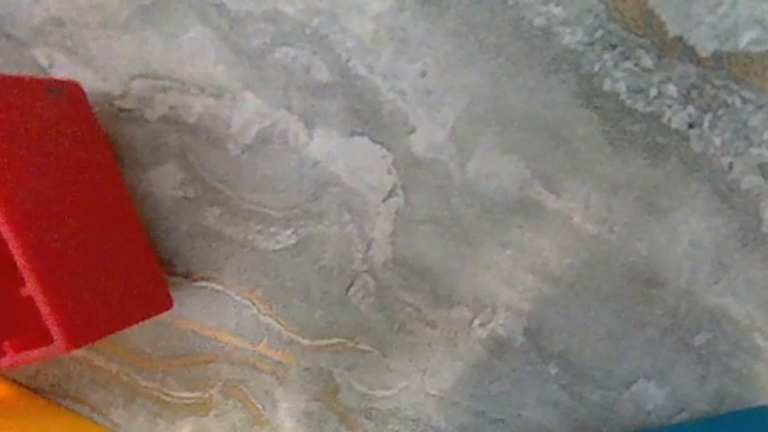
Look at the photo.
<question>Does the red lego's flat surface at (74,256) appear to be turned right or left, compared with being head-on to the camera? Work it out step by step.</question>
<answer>Normal (right, down, forward): x=0.91, y=-0.20, z=-0.35
Result: right</answer>
